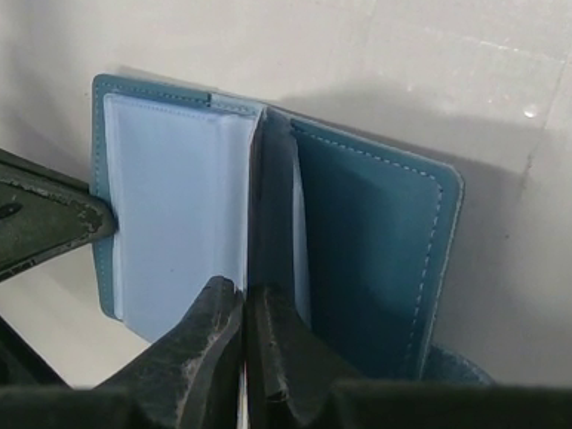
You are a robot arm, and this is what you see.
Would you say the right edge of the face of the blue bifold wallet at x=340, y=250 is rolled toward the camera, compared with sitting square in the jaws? yes
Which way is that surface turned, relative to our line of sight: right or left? left
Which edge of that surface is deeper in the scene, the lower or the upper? lower
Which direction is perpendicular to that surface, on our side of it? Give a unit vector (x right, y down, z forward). [-0.56, 0.23, -0.79]
